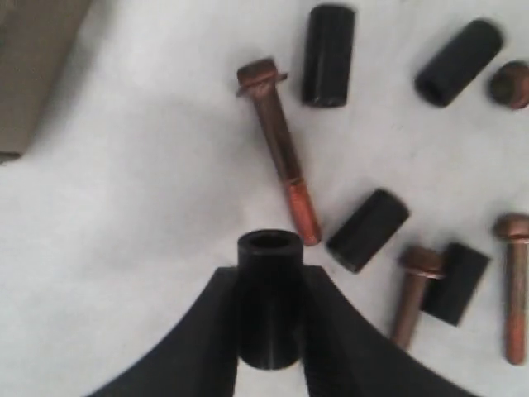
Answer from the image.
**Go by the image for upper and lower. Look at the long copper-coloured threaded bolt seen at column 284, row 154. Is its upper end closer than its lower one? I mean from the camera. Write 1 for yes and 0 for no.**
1

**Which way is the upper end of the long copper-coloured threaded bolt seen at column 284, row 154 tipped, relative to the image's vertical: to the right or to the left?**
To the left

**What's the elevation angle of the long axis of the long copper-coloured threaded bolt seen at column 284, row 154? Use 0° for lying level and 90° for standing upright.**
3 degrees

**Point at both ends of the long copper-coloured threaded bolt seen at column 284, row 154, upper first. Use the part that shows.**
column 253, row 62 and column 313, row 244

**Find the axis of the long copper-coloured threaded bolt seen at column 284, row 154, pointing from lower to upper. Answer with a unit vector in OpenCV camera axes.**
(-0.32, -0.90, -0.29)

